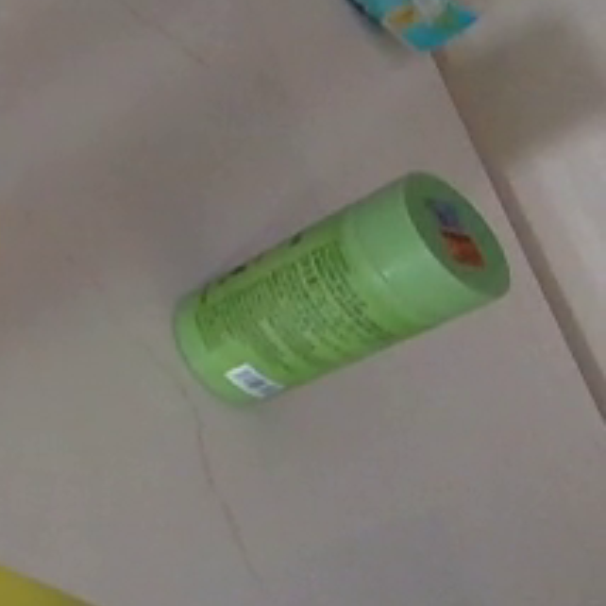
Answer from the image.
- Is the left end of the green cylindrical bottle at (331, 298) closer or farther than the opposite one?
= farther
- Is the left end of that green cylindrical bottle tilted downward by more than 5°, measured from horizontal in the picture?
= yes
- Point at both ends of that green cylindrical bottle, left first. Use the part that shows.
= (188, 365) and (487, 225)
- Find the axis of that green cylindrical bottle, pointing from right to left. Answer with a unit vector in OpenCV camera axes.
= [-0.76, 0.42, 0.50]
